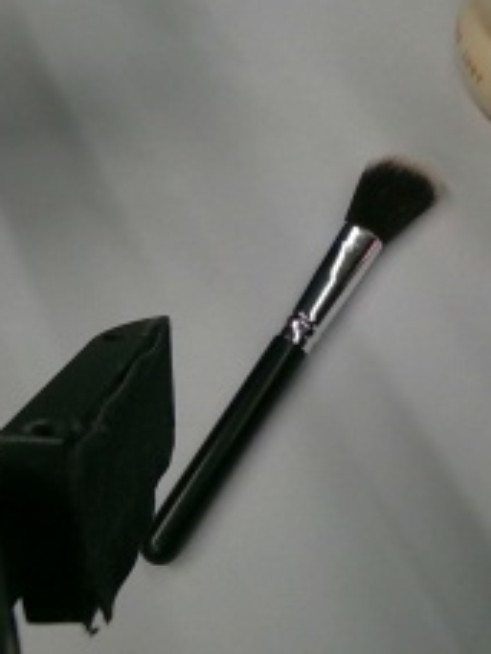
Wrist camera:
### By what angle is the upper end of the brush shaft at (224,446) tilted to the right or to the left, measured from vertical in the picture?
34 deg right

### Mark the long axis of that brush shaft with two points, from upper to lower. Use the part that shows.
(293,343) and (149,559)

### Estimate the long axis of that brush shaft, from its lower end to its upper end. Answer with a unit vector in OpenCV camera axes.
x=0.56, y=-0.81, z=0.19

